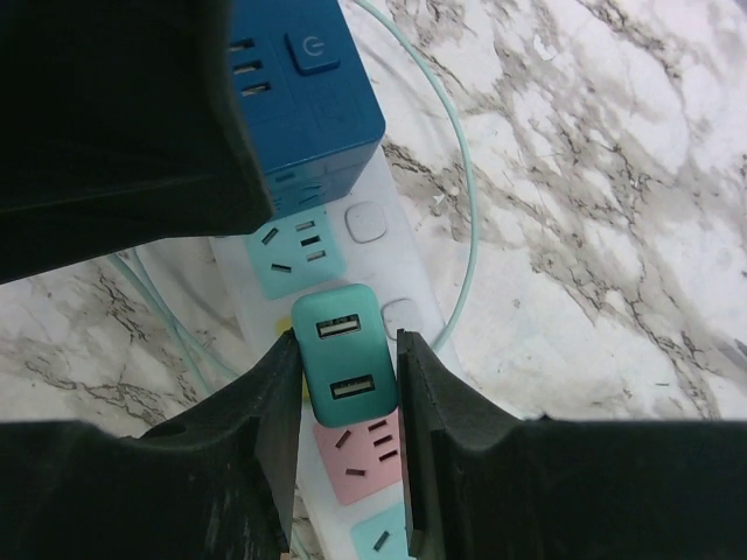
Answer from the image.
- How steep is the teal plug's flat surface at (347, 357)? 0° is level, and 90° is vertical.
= 11°
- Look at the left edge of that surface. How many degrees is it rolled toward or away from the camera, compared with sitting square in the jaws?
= 3° toward
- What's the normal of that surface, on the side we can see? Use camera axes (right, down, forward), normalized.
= x=0.04, y=-0.05, z=-1.00
